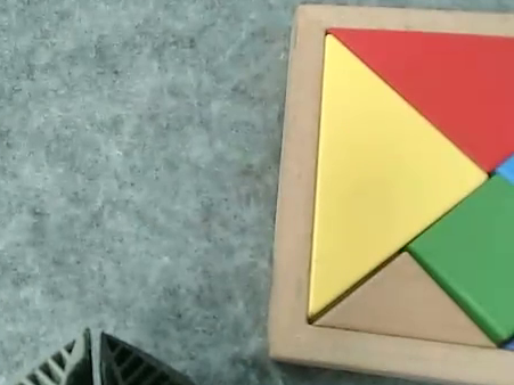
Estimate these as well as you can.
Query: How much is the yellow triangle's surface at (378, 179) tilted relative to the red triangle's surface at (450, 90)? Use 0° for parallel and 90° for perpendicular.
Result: 2°.
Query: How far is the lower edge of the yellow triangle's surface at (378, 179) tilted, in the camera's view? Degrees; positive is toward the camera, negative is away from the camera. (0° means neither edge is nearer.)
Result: 27
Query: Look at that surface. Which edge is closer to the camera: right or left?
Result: Left.
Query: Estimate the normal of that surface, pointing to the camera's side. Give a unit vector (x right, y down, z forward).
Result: [0.09, -0.42, -0.90]
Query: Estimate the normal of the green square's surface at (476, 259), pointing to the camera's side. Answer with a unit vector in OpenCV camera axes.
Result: [0.09, -0.42, -0.90]
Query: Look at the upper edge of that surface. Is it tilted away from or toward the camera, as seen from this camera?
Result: Away.
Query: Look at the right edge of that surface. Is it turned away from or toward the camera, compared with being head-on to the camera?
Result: Away.
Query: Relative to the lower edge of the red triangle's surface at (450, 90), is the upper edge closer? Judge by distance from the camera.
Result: No.
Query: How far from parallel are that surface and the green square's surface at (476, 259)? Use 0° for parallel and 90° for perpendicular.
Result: 2°.
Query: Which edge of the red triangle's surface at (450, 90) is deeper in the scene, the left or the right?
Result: Right.
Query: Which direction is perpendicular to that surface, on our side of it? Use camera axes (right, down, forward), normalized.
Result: [0.13, -0.43, -0.89]
